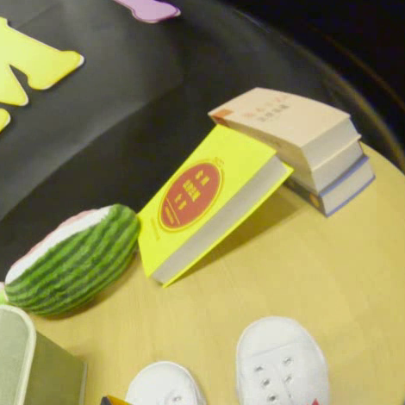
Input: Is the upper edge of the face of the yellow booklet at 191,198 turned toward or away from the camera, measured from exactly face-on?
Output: away from the camera
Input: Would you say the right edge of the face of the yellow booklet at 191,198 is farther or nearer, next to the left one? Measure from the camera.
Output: nearer
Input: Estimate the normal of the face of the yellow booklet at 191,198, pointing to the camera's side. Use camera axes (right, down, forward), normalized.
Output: x=-0.66, y=-0.49, z=-0.57
